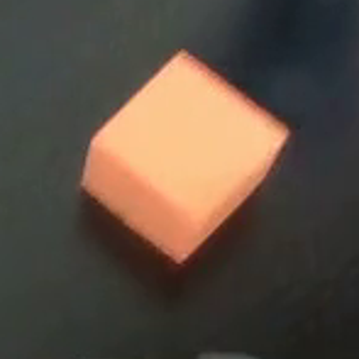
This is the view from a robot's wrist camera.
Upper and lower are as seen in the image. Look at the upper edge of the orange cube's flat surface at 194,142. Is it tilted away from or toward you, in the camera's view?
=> away from me
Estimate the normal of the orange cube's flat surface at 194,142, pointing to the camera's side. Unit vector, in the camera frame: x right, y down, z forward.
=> (0.02, -0.34, -0.94)
